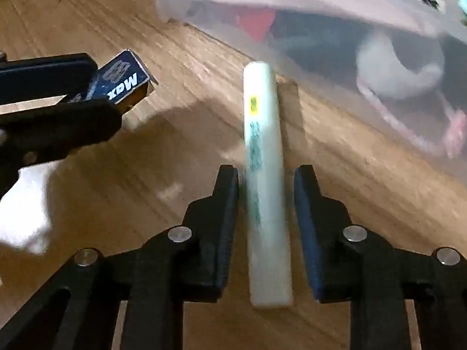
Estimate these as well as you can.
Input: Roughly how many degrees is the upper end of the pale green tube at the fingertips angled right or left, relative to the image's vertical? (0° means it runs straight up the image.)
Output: 3 degrees left.
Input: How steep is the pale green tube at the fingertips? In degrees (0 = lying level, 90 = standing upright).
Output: 1 degree.
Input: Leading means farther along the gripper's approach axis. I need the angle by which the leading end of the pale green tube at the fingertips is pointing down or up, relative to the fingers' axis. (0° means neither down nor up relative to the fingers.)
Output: 43 degrees up.
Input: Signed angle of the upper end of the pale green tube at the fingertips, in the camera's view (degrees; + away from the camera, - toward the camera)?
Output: 20
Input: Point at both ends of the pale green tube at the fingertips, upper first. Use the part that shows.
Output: (261, 61) and (272, 308)
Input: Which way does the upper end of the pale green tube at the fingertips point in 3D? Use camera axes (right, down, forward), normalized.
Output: [0.00, -0.95, 0.32]
